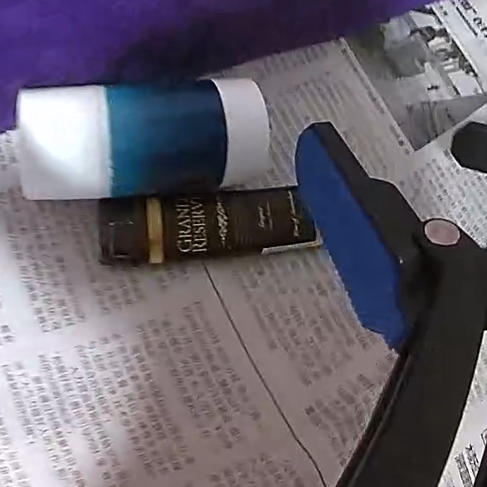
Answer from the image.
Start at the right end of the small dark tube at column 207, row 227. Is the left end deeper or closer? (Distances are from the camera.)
Closer.
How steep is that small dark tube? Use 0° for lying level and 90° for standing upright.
1°.
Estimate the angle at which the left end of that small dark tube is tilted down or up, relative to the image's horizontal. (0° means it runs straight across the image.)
5° down.
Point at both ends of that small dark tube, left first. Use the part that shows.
column 98, row 233 and column 315, row 213
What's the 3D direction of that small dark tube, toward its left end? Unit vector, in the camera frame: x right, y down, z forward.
(-0.95, 0.10, -0.30)
